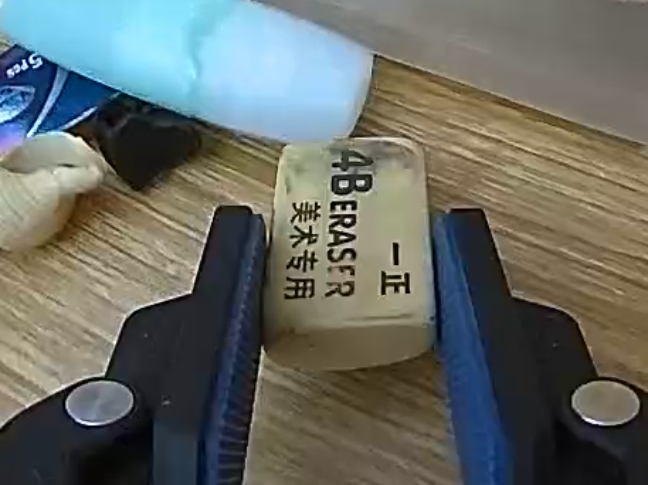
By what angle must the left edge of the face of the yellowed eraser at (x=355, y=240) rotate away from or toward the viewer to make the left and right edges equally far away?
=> Turn it toward the viewer by 6 degrees.
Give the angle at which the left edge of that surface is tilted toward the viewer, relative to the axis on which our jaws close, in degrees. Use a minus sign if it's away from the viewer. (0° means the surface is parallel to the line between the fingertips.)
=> -6
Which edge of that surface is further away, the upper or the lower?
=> Upper.
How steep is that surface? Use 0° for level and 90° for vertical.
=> 12 degrees.
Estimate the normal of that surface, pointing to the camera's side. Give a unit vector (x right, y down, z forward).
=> (-0.11, -0.61, -0.78)
